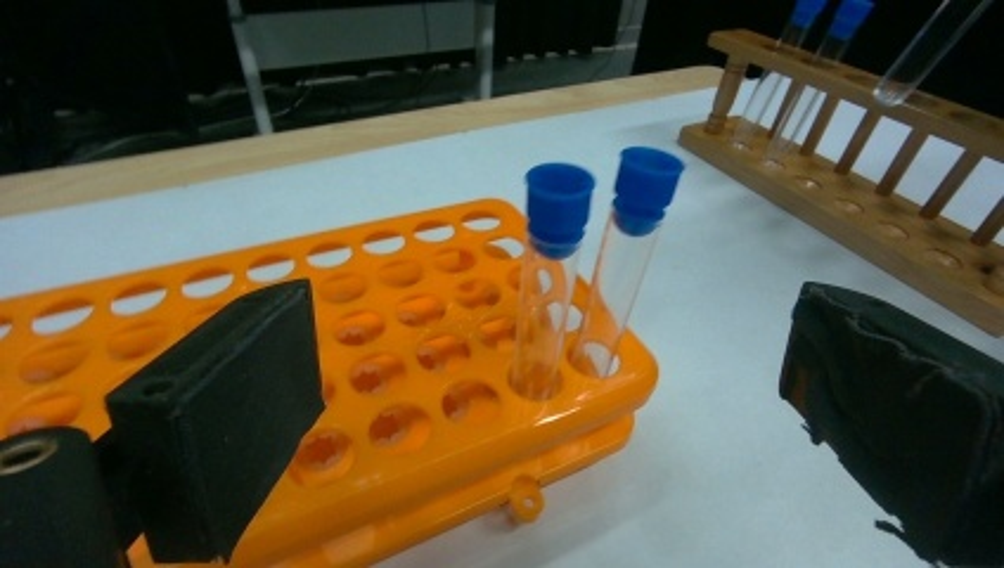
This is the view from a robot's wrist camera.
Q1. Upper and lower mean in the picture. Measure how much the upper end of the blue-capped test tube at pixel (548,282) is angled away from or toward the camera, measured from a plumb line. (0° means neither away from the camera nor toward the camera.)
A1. 0 degrees.

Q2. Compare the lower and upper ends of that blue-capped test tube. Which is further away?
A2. Lower.

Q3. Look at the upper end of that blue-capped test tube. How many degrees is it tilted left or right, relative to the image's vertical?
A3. Right by 7 degrees.

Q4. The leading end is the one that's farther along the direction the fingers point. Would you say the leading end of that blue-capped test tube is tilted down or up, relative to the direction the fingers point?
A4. Down.

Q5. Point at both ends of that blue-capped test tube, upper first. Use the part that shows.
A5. (564,164) and (533,399)

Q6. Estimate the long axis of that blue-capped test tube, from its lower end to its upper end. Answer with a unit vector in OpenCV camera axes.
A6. x=0.04, y=-0.75, z=-0.65

